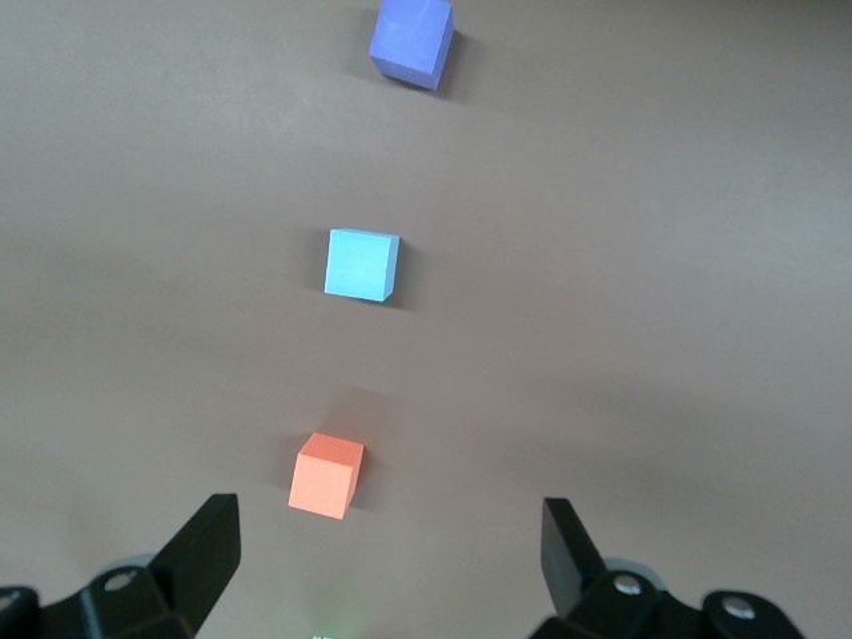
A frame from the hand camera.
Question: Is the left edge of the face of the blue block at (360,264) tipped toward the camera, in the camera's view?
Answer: no

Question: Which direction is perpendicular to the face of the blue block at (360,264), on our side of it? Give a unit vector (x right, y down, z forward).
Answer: x=-0.09, y=0.22, z=-0.97

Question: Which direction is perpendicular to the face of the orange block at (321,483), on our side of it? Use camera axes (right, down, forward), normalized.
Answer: x=-0.07, y=0.14, z=-0.99

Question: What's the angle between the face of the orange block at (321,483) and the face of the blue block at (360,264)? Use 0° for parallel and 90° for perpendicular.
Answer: 5 degrees

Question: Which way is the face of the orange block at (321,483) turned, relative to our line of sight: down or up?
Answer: down

